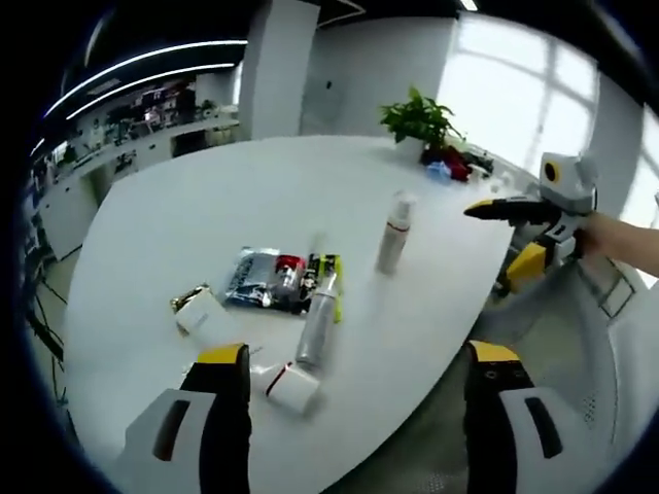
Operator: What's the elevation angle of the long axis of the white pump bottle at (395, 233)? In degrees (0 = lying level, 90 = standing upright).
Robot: 88°.
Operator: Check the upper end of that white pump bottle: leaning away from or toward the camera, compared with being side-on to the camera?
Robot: Toward the camera.
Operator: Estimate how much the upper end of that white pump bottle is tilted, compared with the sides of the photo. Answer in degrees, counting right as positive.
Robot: 16
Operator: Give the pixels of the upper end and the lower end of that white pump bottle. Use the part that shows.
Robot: (406, 193) and (383, 273)
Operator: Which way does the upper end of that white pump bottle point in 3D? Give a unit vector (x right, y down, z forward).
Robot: x=0.07, y=-0.81, z=-0.59
